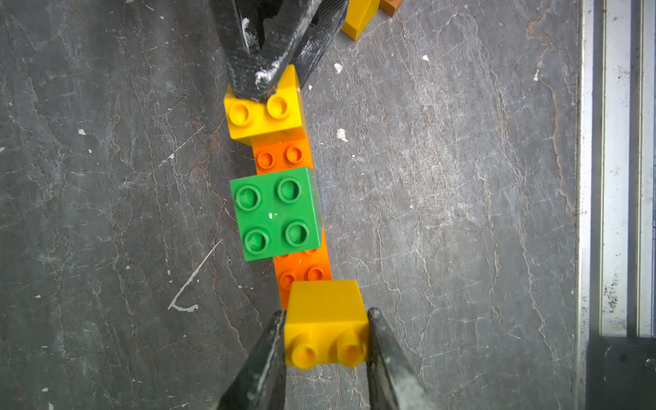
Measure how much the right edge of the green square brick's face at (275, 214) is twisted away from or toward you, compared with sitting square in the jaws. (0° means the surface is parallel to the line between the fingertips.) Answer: 3° away.
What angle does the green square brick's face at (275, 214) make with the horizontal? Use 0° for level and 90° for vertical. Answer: 7°.
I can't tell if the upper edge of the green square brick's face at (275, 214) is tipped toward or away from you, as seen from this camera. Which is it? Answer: Toward.
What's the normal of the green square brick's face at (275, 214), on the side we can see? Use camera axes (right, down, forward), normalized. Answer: [0.05, 0.13, -0.99]
